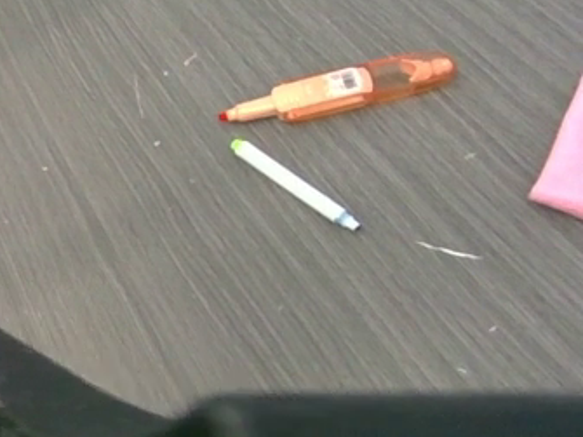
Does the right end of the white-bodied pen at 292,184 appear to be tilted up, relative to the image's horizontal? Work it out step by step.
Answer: Ends: right 358,228; left 231,142
Result: Nope.
